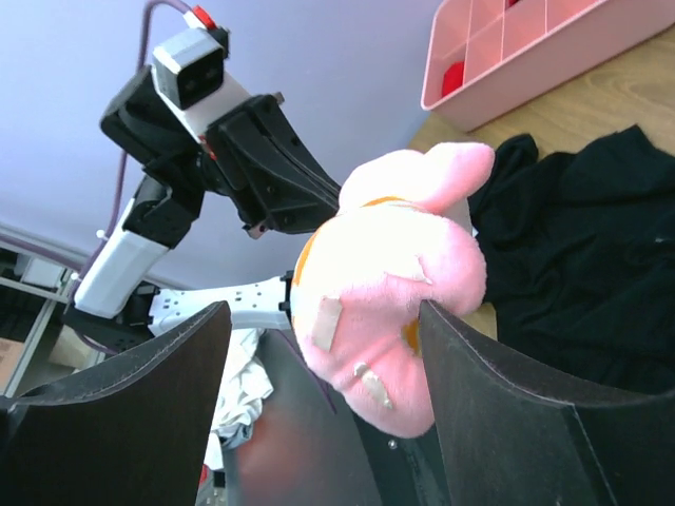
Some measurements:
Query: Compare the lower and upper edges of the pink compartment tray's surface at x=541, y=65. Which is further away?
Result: The lower edge
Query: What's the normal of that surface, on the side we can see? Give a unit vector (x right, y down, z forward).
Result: (-0.09, 0.94, -0.33)
